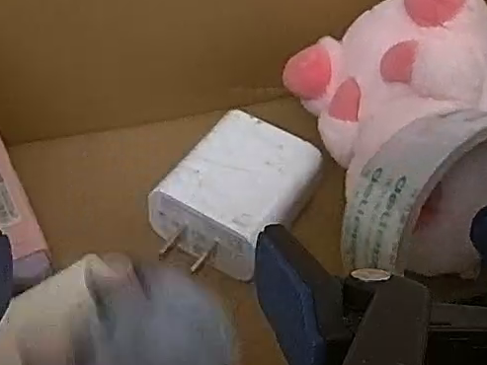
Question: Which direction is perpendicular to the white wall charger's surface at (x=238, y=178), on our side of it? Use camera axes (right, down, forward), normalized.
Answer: [0.13, -0.58, -0.80]

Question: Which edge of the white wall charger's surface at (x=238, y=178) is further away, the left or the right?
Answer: Right

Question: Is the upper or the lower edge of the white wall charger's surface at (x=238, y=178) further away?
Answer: Upper

